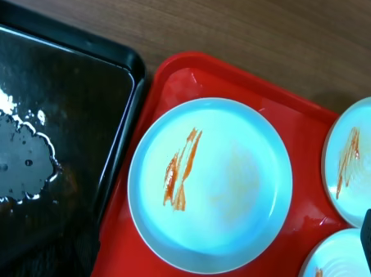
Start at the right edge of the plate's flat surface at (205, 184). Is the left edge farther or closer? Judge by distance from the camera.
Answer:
closer
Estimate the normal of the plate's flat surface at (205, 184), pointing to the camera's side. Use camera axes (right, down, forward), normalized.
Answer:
x=0.21, y=-0.08, z=-0.98
